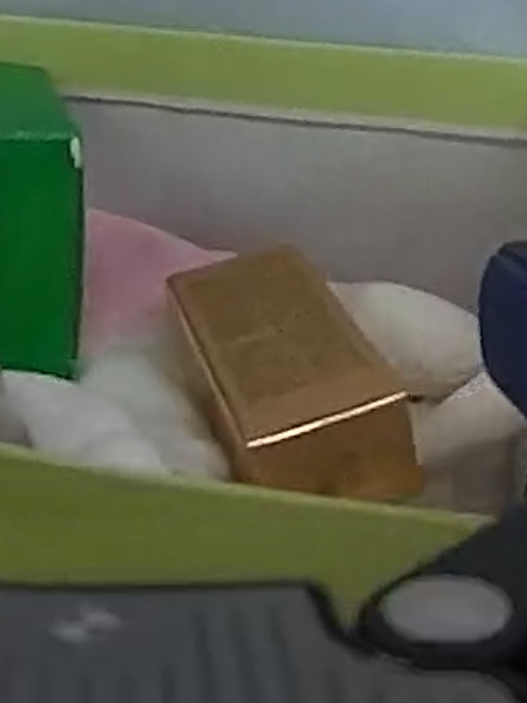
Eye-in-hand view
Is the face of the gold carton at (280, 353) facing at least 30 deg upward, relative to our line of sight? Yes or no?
Yes.
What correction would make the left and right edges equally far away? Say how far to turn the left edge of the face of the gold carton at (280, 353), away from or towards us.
0 deg.
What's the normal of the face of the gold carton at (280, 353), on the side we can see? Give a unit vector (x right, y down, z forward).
(0.00, -0.81, -0.59)
